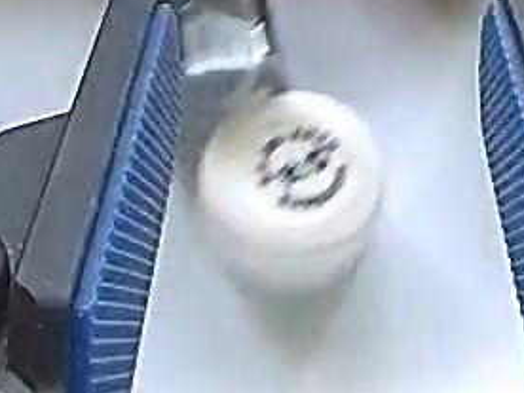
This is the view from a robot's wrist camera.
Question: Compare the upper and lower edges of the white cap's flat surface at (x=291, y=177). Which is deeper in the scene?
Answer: the upper edge

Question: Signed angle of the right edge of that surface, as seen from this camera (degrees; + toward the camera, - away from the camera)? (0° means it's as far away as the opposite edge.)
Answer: -5

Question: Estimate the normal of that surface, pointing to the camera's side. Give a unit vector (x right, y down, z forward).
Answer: x=0.06, y=-0.39, z=-0.92

